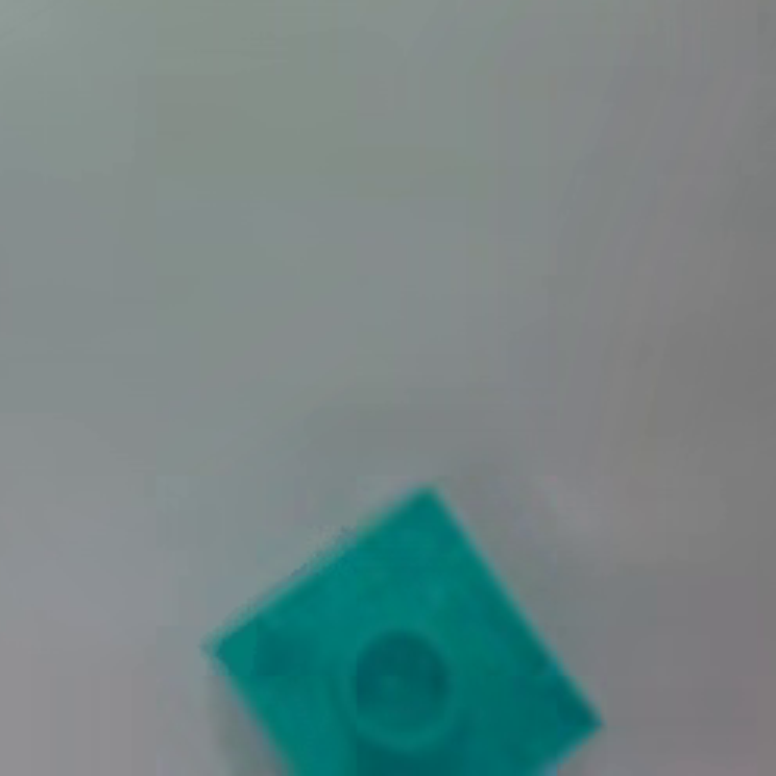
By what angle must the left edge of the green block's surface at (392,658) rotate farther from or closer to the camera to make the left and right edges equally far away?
turn it farther from the camera by 12°
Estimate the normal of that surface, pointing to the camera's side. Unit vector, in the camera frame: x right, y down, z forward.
(0.20, -0.07, -0.98)
